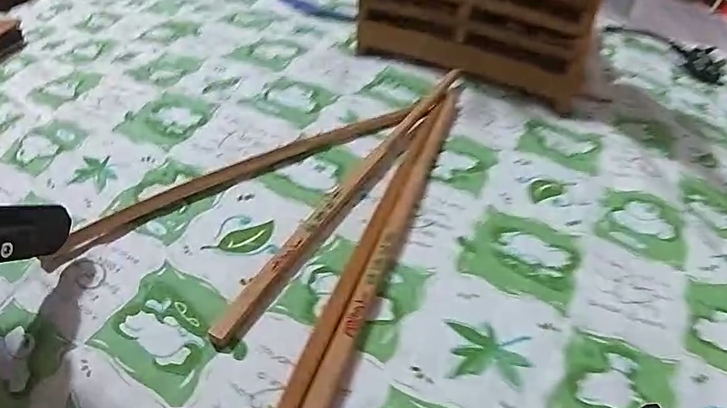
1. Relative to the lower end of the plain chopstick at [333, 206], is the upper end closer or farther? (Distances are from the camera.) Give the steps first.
Ends: upper [459, 72]; lower [215, 346]
Axis, lower to upper (right, down, forward): (0.45, -0.54, 0.71)
Result: Farther.
